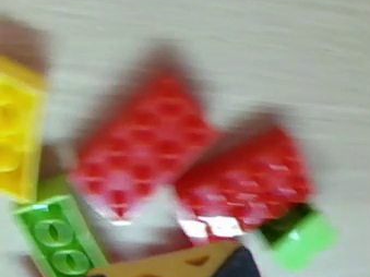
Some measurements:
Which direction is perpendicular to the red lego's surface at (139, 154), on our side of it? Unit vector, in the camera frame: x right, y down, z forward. [0.16, 0.37, -0.92]
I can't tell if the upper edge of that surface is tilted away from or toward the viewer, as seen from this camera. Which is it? Toward
